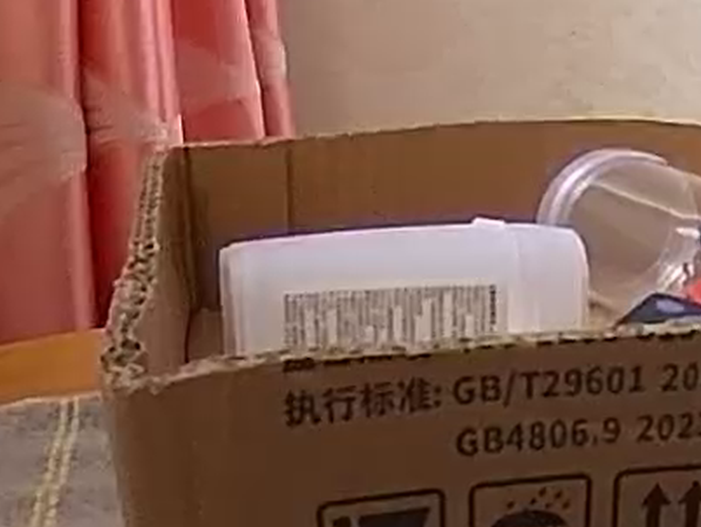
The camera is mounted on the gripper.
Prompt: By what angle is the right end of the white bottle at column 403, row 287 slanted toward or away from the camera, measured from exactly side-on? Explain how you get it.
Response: Ends: right column 585, row 274; left column 222, row 309
Axis, left to right (right, down, forward): x=0.99, y=-0.10, z=0.14
Result: 10° away

